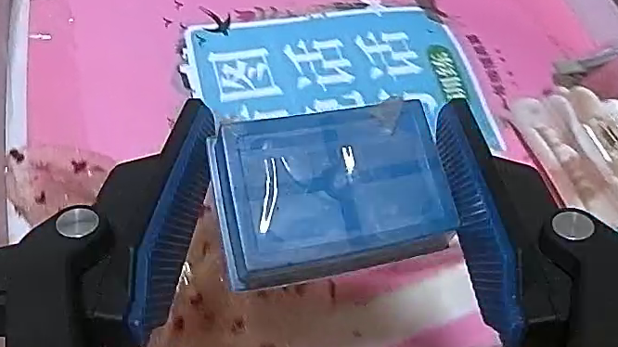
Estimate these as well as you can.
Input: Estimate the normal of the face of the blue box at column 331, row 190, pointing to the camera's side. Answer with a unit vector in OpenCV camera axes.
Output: [0.10, -0.32, -0.94]
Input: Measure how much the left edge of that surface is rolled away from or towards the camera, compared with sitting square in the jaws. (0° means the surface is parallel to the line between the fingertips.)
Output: Towards the camera by 6°
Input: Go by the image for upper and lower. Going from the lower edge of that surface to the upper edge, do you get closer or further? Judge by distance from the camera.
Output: Further
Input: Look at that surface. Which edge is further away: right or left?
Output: The right edge
